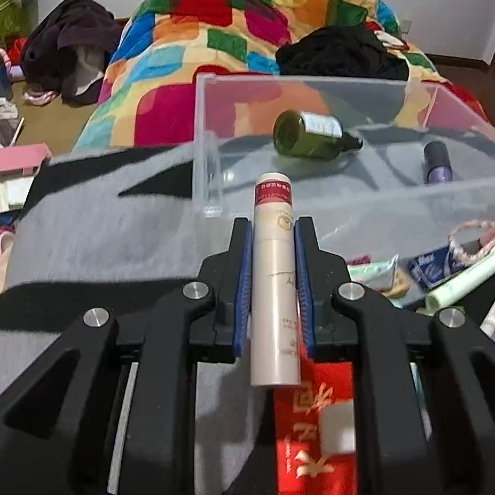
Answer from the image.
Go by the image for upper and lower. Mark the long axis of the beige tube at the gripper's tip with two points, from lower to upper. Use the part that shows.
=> x=278, y=386 and x=272, y=172
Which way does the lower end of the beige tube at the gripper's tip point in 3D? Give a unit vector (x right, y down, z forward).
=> x=-0.03, y=0.86, z=-0.51
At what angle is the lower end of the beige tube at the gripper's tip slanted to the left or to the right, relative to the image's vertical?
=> right by 1°
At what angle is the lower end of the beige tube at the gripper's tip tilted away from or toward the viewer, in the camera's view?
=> toward by 28°
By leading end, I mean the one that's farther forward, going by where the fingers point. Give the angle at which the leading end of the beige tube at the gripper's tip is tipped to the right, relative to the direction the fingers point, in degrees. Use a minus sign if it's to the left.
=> -1
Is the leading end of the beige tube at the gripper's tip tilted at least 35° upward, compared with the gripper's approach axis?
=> no
